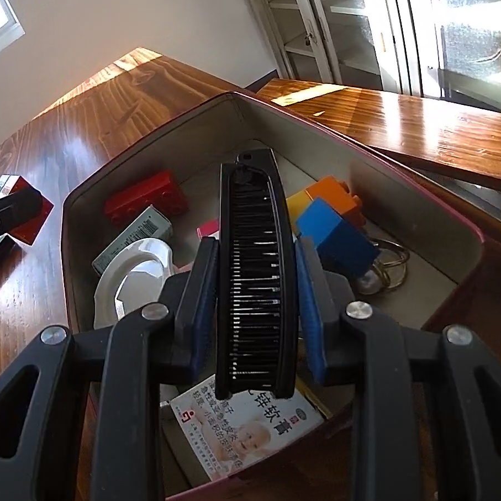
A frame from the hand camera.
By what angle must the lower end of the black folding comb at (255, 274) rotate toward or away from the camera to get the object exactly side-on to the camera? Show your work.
Ends: lower (259, 398); upper (252, 148)
Axis, upper to lower (right, down, forward): x=0.01, y=0.89, z=-0.46
Result: turn it away from the camera by 27°
